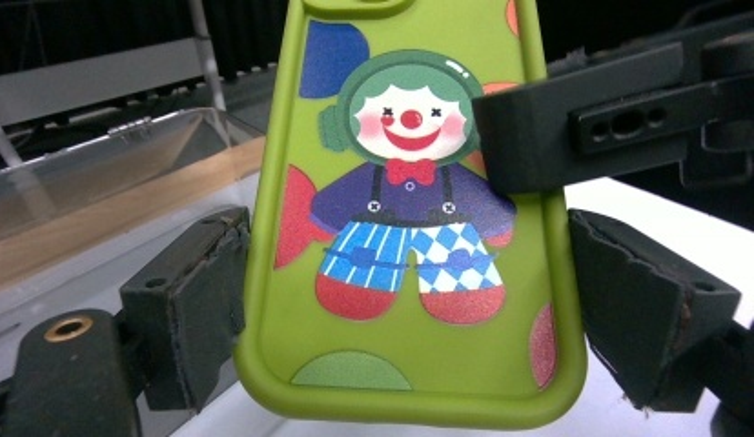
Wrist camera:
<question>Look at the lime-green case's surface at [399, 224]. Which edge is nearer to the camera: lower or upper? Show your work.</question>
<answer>Normal (right, down, forward): [-0.03, -0.35, -0.94]
Result: Lower</answer>
